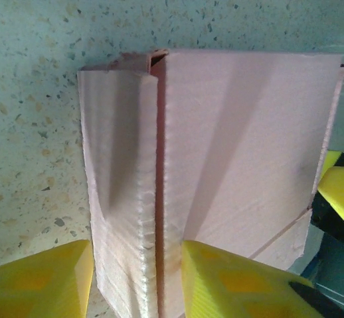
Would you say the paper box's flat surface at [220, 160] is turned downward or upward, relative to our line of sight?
down
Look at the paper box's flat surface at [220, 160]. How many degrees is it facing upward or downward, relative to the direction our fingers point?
10 deg up
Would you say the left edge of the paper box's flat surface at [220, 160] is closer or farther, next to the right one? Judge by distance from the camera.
closer
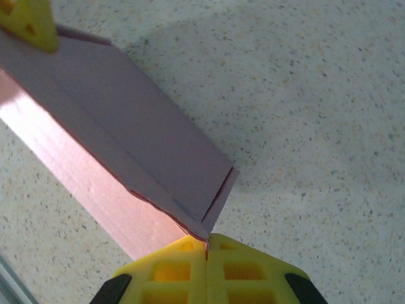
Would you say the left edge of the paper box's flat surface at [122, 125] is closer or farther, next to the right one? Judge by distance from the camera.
closer
